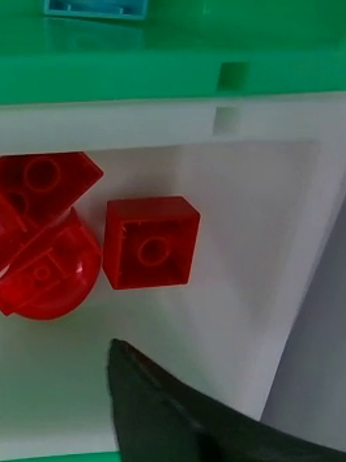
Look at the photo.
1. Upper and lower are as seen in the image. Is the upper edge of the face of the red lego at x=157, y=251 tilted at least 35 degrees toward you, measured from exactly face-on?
No
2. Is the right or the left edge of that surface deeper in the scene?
The right edge
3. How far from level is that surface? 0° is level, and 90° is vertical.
6 degrees
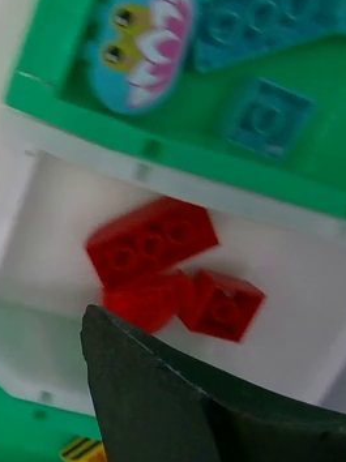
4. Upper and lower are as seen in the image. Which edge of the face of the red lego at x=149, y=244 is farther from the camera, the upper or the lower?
The lower edge
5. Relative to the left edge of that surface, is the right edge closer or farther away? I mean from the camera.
Farther away
